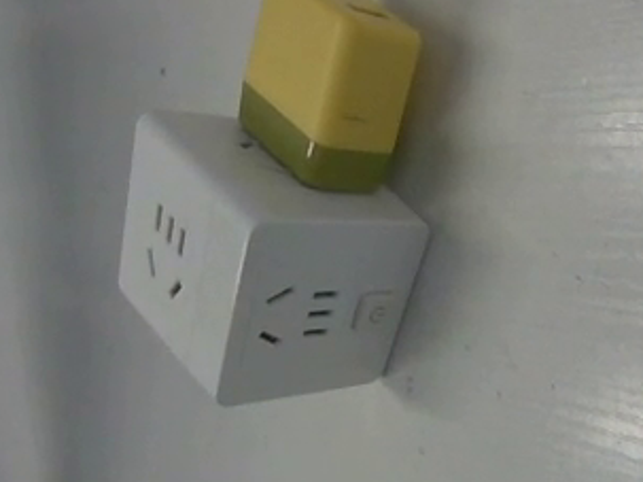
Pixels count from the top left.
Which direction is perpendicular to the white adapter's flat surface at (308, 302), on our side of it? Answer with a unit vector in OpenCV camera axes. (0.49, 0.48, -0.73)
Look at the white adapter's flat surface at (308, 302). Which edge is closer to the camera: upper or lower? upper
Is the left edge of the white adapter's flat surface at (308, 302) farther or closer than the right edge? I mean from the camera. closer
